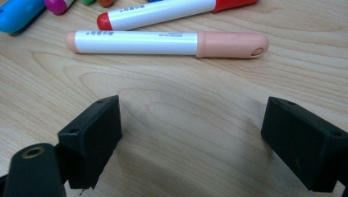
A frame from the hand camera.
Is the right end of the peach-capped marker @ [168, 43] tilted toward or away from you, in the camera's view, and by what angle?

6 deg toward me

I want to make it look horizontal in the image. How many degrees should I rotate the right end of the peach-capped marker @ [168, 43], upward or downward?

turn it 1 deg upward

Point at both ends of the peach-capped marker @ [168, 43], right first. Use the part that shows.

[268, 46] and [65, 41]

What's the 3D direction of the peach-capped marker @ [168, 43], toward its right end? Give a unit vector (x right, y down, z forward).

(1.00, 0.04, -0.05)

